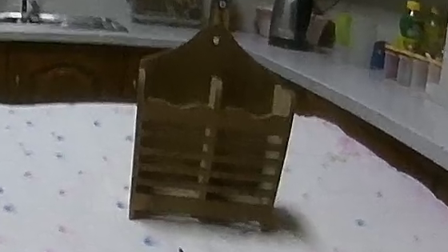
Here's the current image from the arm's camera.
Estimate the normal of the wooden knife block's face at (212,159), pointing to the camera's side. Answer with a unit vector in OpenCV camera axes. (0.18, 0.30, -0.94)
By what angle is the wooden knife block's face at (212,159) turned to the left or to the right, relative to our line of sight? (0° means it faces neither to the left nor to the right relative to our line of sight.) Right by 10 degrees
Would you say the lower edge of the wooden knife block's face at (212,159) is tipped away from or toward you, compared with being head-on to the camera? Away
